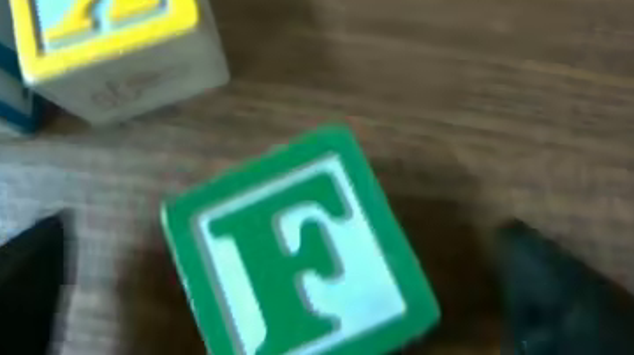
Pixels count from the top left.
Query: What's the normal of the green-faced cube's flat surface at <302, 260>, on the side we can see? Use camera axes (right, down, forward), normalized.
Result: [-0.02, -0.13, -0.99]
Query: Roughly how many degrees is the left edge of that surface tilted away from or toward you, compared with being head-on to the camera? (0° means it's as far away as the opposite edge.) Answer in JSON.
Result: {"direction": "away", "degrees": 2}
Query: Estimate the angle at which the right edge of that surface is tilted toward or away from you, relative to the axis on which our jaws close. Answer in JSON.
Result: {"direction": "toward", "degrees": 4}
